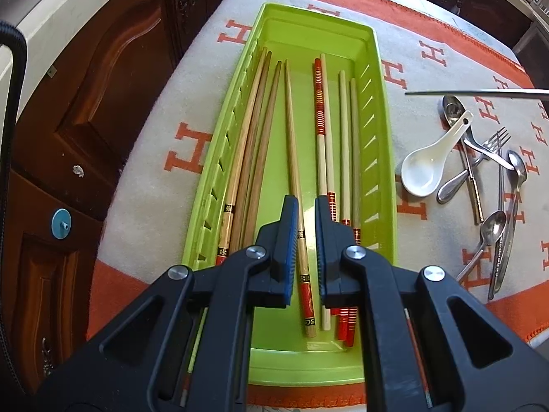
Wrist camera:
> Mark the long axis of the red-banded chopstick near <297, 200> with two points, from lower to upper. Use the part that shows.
<311, 337> and <286, 60>
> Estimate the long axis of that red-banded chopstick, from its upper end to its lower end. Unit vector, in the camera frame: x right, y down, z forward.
[0.05, 0.97, -0.22]
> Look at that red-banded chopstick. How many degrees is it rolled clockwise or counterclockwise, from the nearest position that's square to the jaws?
Counterclockwise by 8°.
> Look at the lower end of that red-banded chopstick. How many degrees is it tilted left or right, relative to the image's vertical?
Right by 5°.
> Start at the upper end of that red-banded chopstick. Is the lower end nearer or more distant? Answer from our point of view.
Nearer.
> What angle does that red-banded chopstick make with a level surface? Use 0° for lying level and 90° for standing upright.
2°.
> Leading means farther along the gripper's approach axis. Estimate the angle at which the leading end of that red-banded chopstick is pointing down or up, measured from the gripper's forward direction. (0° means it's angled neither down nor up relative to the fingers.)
Up by 46°.
